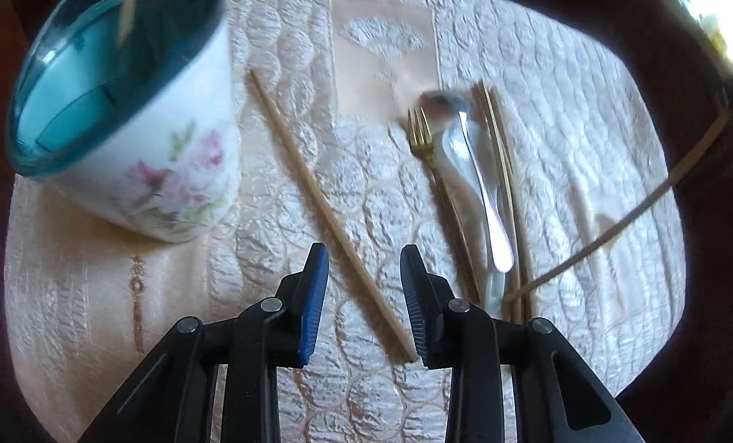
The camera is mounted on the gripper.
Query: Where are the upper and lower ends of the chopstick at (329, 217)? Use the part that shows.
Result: (251, 69) and (417, 360)
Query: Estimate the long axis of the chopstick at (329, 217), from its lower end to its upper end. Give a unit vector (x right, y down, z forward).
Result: (-0.51, -0.84, 0.19)
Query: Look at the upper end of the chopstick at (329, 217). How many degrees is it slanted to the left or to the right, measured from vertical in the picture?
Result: 30 degrees left
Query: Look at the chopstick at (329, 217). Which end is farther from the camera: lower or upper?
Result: upper
